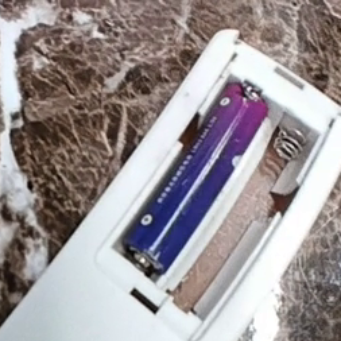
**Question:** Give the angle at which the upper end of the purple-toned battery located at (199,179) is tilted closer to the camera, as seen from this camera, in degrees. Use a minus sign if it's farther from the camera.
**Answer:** -25

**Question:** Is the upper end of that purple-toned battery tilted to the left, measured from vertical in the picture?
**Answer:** No

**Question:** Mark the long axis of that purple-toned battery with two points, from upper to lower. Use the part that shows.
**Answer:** (252,86) and (141,267)

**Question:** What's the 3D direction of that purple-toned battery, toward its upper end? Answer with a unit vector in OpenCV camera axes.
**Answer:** x=0.52, y=-0.76, z=0.38

